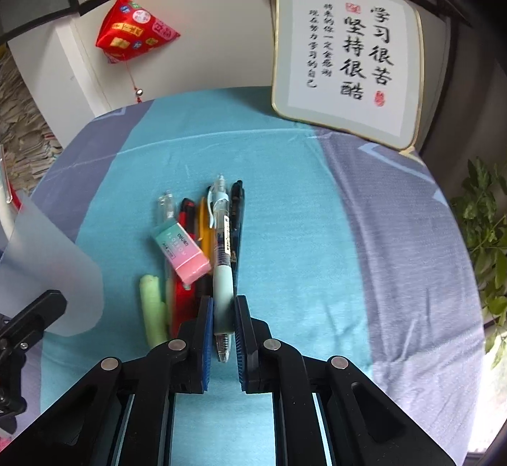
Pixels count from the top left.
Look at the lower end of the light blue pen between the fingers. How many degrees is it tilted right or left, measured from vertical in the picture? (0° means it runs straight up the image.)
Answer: right by 3°
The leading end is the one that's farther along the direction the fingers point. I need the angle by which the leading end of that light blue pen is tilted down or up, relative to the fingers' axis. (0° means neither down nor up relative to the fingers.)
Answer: up by 46°
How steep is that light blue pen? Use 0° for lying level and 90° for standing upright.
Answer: 2°
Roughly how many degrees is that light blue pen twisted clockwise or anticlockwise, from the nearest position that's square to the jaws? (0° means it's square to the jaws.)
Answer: anticlockwise by 3°
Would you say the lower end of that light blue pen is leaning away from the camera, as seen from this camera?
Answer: nope
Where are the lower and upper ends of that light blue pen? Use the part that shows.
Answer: (225, 362) and (217, 175)
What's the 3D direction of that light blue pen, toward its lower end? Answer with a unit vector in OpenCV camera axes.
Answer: (0.11, 0.85, -0.52)
